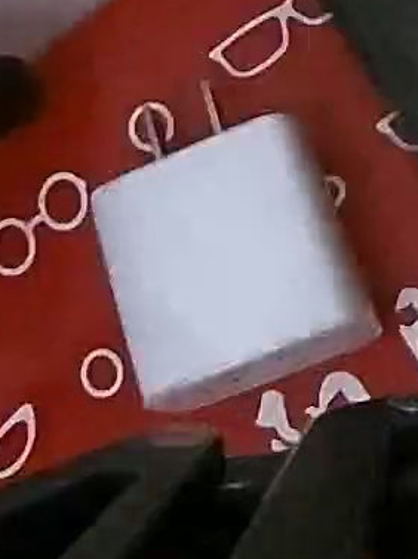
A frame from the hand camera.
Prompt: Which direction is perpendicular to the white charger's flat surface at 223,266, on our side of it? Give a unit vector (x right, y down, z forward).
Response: x=-0.42, y=-0.11, z=-0.90

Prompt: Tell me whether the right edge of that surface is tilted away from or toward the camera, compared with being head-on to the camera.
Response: Toward

